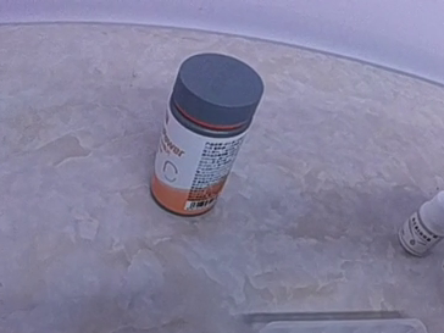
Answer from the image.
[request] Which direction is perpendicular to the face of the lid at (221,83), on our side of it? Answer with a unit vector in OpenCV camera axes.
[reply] (0.23, -0.62, -0.75)
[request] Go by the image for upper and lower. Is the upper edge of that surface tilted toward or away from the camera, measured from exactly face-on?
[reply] Away from the camera.
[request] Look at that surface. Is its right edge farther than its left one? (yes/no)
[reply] Yes.
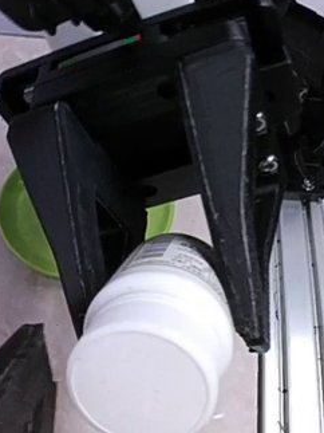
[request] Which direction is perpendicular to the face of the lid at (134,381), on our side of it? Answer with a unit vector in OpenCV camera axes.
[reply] (-0.18, 0.16, -0.97)
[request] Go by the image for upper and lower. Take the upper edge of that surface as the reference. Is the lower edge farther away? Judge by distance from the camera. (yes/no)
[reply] Yes.
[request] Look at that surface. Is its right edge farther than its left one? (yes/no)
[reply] No.
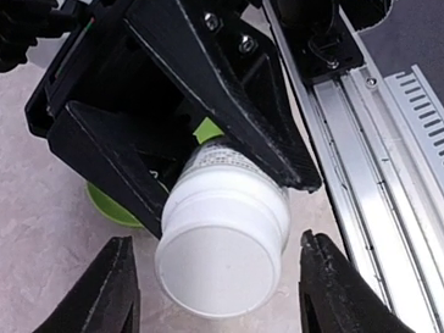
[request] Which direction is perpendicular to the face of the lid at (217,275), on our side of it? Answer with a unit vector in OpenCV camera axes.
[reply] (-0.14, 0.34, -0.93)
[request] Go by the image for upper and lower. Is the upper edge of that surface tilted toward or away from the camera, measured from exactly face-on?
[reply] Toward the camera.
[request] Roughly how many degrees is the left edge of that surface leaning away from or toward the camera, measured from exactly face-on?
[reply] 11° away from the camera.
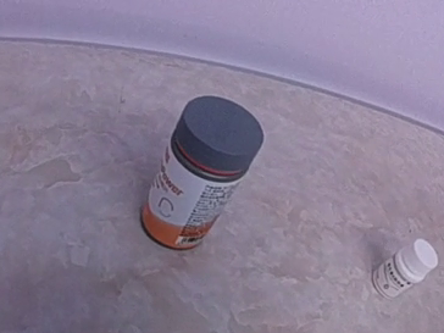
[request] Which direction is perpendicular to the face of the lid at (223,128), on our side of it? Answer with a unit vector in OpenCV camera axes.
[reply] (0.34, -0.62, -0.71)
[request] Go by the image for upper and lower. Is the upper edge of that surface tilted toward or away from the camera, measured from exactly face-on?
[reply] Away from the camera.
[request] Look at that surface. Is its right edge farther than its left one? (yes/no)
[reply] Yes.
